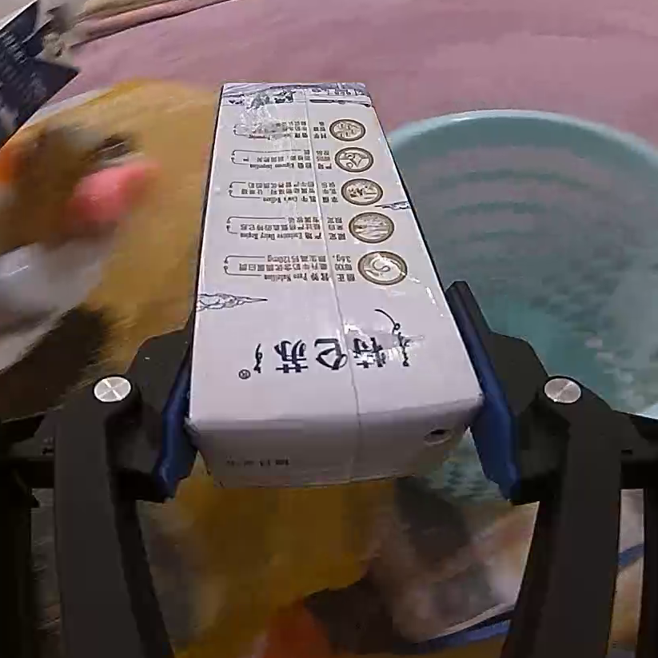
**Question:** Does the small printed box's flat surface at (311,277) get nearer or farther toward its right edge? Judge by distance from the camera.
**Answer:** Farther.

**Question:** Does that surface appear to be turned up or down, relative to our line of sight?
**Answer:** Up.

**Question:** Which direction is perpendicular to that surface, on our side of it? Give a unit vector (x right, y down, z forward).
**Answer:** [0.13, -0.61, -0.78]

